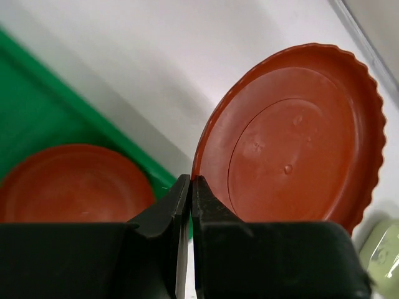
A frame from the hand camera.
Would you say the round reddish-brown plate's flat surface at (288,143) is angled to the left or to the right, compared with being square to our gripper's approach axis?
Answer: right
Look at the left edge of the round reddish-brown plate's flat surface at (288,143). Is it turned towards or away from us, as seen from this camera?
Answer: towards
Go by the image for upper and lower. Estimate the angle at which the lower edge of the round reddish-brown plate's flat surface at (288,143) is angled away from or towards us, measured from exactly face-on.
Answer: 14° away
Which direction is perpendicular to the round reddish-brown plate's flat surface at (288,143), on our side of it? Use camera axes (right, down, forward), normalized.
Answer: x=0.39, y=0.20, z=-0.90
